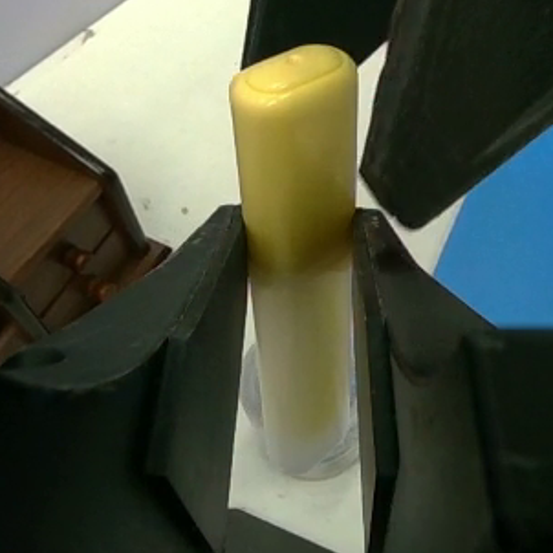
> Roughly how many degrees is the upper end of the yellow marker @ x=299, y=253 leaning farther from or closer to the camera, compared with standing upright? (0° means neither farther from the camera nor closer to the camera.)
10° farther
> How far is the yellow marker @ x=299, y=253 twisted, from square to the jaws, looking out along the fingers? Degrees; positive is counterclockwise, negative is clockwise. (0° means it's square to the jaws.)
0
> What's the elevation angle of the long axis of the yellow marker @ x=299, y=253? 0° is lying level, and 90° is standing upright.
76°
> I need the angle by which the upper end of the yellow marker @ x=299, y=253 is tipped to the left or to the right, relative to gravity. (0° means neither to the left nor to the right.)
10° right
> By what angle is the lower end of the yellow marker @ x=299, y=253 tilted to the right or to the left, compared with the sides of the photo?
3° right
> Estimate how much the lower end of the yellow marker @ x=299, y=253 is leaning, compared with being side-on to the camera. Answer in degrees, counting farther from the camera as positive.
50
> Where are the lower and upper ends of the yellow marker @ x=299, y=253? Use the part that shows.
x=309, y=477 and x=290, y=45
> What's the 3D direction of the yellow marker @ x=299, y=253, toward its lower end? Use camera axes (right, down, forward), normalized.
(0.05, 0.69, 0.72)
